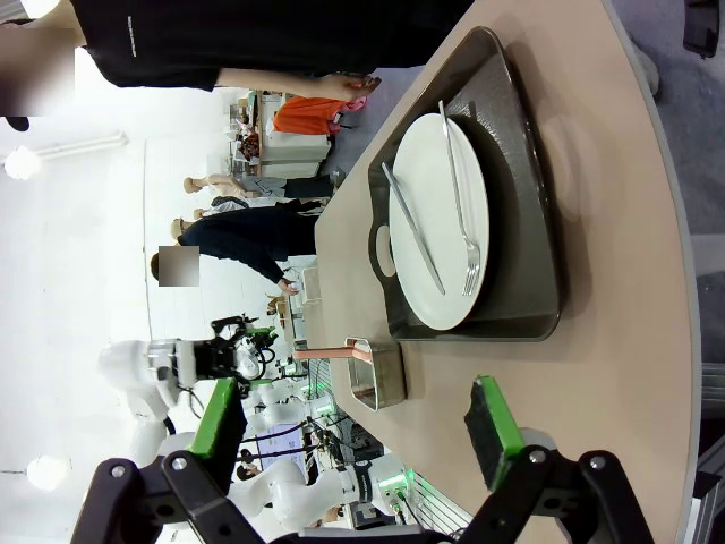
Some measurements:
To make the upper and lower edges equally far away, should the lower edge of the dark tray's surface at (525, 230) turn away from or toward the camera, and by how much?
Turn it toward the camera by 2 deg.
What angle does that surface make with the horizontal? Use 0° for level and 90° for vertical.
5 deg.
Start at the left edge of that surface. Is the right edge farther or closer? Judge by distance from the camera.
Closer.
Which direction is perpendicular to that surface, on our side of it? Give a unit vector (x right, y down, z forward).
(-0.92, 0.09, -0.38)
